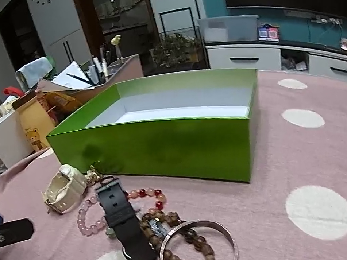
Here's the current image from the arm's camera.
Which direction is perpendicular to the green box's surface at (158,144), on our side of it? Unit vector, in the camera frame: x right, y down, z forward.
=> [-0.33, 0.50, -0.80]
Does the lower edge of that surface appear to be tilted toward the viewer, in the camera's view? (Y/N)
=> N
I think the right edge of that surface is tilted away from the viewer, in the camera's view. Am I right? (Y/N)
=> N
